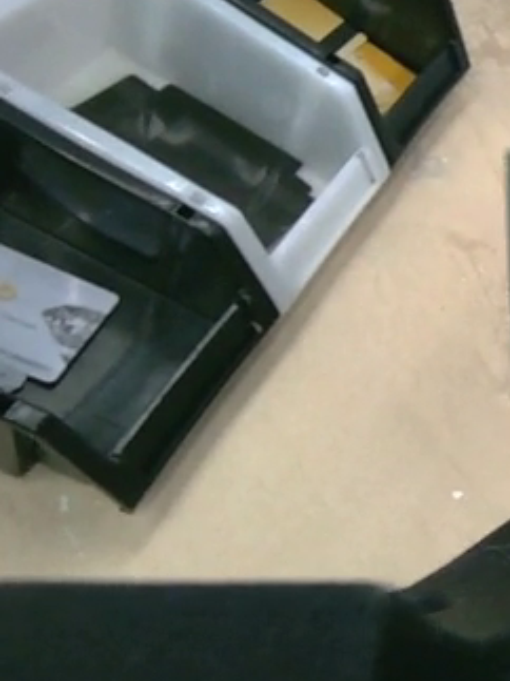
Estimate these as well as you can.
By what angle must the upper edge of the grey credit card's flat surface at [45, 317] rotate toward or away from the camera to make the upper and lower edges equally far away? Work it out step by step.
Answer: Normal (right, down, forward): x=0.12, y=-0.42, z=-0.90
Result: Turn it 26° toward the camera
